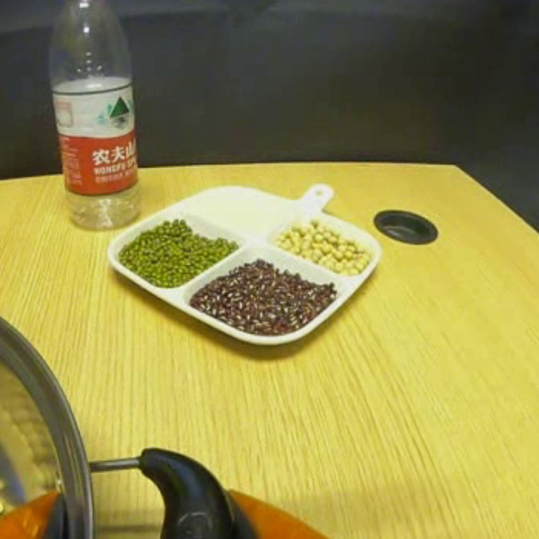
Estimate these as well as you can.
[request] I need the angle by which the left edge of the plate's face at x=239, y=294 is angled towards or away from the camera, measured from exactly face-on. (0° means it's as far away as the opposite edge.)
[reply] Towards the camera by 2 deg.
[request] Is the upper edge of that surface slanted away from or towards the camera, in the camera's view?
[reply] Away from the camera.
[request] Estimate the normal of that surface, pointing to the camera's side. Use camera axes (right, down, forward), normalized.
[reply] [0.06, -0.79, -0.61]
